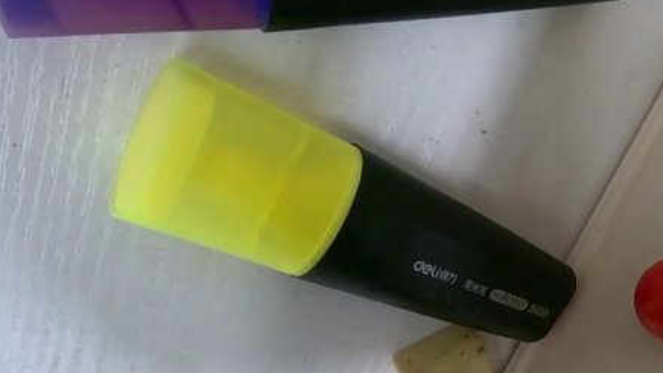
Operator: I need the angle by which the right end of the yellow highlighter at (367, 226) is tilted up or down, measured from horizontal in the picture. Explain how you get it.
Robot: Ends: right (566, 311); left (133, 127)
Result: Down by 23°
